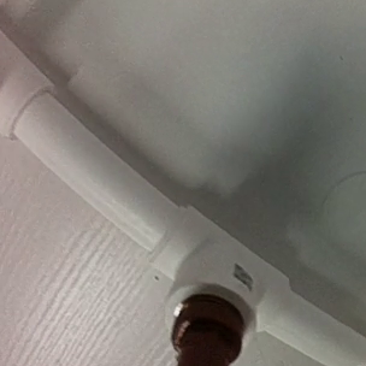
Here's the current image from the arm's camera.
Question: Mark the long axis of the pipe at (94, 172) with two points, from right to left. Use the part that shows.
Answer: (166, 233) and (26, 105)

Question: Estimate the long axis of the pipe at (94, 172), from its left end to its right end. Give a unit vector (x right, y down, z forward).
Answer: [0.78, 0.63, 0.02]

